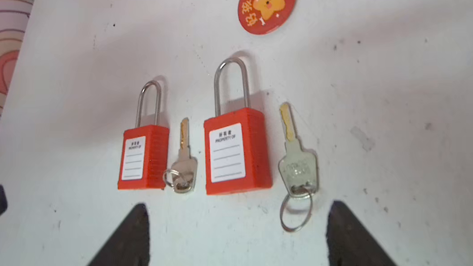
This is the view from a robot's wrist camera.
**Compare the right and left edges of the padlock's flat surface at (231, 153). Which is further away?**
Left.

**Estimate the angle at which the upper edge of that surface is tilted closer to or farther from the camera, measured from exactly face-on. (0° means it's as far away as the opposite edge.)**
6 degrees farther.

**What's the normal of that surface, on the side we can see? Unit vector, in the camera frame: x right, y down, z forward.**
(-0.60, -0.12, -0.79)

